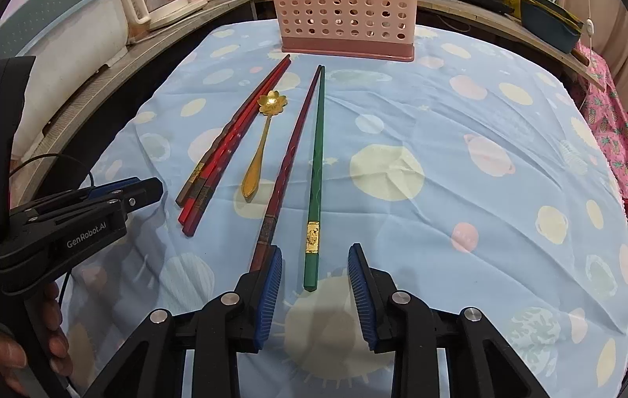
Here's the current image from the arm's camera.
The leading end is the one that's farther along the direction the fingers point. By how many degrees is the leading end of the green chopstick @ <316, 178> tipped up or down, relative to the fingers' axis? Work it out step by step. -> Ends: upper <323, 66>; lower <309, 291>
Axis, lower to upper (right, down, forward): (0.05, -0.83, 0.55)
Fingers: (0.00, -0.28, 0.96)
Result: 40° up
